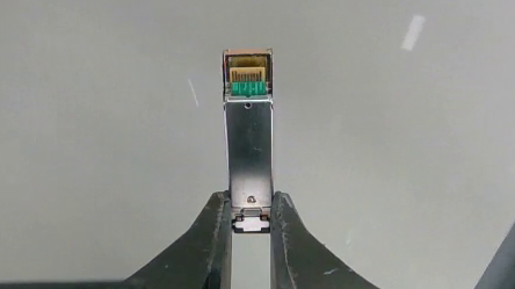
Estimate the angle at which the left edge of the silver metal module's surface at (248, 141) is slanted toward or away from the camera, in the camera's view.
Toward by 4°
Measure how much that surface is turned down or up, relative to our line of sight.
Down by 24°
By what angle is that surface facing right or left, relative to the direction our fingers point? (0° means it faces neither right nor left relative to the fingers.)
Right by 5°
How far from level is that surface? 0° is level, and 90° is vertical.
16°
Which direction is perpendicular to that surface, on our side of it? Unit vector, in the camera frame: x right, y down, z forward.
[0.08, 0.41, -0.91]
